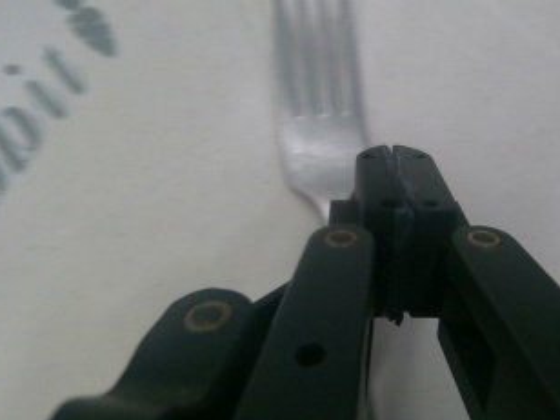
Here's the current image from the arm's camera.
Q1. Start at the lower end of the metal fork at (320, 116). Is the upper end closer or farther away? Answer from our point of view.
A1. farther away

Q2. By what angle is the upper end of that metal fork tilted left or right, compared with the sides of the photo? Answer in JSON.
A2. {"direction": "left", "degrees": 3}

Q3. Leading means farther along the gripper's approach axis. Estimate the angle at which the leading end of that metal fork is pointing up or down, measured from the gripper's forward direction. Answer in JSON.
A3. {"direction": "up", "degrees": 69}

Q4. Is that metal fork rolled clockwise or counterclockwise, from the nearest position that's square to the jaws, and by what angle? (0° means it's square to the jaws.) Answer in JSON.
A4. {"direction": "counterclockwise", "degrees": 4}

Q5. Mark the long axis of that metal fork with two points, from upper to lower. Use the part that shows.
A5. (314, 0) and (326, 219)

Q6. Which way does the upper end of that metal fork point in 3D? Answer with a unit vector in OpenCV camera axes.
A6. x=-0.05, y=-0.99, z=0.09

